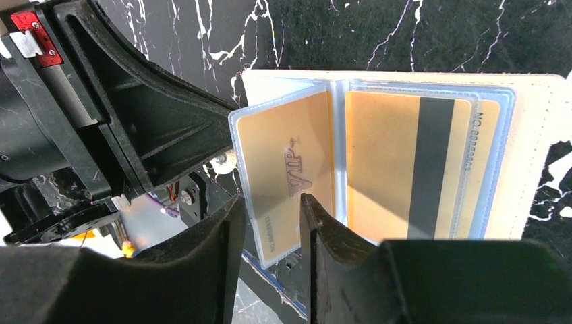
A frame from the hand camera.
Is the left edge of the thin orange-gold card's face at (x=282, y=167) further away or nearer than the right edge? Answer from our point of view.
nearer

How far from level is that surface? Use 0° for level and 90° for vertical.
70 deg

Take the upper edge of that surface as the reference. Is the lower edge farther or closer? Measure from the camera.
farther

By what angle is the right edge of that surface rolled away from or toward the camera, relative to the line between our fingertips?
away by 27 deg

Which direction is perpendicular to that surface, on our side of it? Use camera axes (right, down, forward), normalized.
x=0.47, y=0.31, z=-0.83

